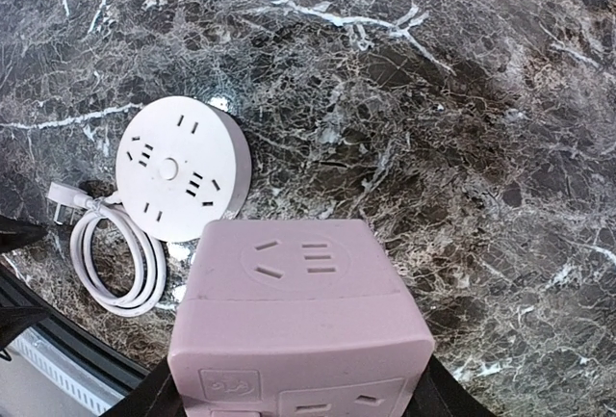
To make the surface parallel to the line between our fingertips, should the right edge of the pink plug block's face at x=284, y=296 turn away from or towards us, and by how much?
Turn it 3 deg towards us
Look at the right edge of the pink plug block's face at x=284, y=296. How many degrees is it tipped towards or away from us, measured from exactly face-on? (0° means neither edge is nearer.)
2 deg away from us
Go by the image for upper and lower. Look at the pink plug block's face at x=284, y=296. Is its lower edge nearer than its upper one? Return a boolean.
True
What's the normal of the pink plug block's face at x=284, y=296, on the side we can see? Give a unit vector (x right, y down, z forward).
[0.06, -0.88, -0.47]
